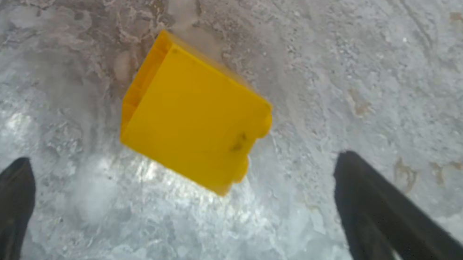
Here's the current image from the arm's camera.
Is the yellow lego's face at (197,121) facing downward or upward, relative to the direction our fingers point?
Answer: up
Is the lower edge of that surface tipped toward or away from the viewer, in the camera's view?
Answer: away
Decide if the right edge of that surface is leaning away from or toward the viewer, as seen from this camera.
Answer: away
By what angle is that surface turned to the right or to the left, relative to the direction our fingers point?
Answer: right by 9°
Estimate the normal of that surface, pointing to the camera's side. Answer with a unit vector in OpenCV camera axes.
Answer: x=0.29, y=0.42, z=-0.86
